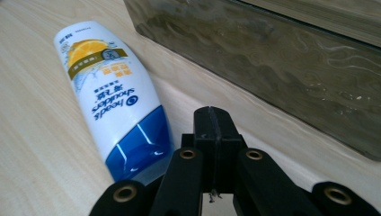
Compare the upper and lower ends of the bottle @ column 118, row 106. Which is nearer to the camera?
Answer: the lower end
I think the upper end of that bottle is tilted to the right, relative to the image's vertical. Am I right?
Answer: nope
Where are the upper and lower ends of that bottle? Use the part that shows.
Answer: column 79, row 22 and column 153, row 180
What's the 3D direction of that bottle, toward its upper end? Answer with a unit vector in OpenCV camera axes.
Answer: (-0.51, -0.74, 0.43)
